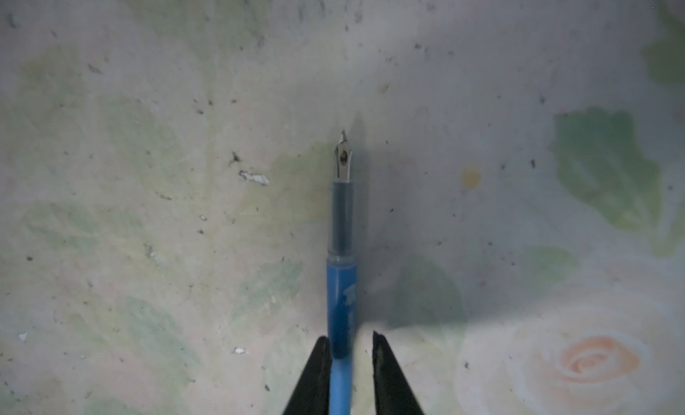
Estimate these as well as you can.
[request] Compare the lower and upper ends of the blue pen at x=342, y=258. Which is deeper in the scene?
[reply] lower
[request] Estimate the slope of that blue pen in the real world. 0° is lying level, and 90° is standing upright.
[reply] 4 degrees
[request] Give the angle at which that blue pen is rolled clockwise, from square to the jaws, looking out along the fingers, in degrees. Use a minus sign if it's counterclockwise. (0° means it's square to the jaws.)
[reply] 1
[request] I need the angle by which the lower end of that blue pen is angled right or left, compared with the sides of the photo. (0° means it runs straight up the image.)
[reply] 1 degree left
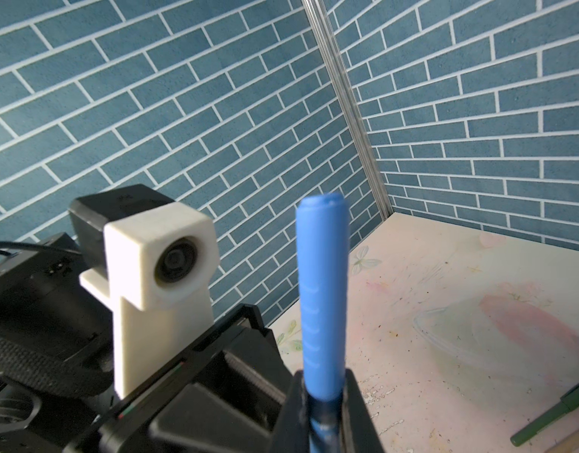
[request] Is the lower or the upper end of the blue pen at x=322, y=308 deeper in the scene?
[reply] lower
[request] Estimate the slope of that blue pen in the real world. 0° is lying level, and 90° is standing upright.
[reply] 63 degrees
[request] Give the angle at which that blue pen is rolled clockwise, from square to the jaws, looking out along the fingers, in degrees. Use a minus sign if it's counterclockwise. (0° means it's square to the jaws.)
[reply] -1
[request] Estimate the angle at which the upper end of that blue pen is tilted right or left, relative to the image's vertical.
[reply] 1 degree left
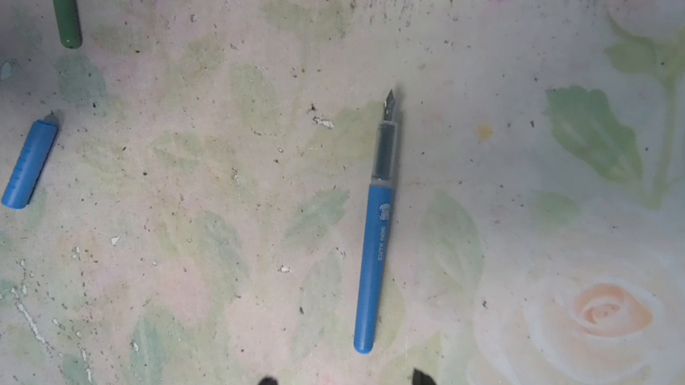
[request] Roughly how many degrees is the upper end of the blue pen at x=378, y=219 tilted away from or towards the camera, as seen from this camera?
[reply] 7 degrees towards
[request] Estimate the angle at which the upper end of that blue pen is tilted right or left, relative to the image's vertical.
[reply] 7 degrees right
